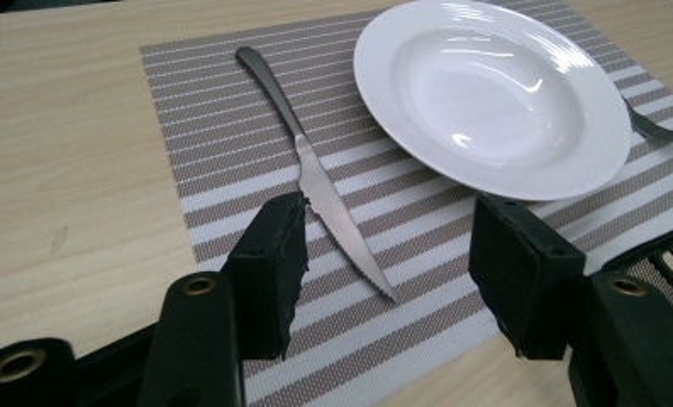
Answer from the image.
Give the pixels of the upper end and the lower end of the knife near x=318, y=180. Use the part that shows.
x=249, y=43 and x=383, y=307

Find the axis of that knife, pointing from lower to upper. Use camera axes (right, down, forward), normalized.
(-0.42, -0.80, 0.43)

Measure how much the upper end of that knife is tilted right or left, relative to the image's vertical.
27 deg left

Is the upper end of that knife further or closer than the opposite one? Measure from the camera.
further

